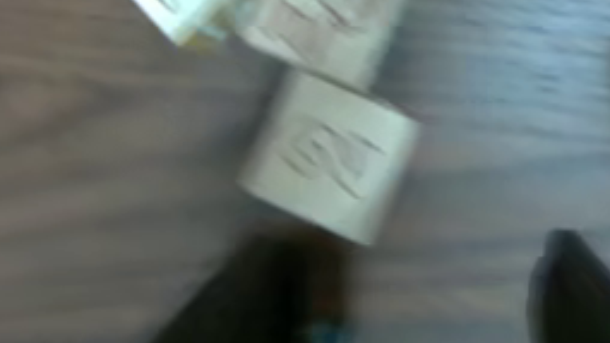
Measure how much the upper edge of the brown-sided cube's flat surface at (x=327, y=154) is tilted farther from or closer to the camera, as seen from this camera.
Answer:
6 degrees closer
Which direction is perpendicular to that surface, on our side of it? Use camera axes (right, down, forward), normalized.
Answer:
[-0.11, 0.13, -0.99]
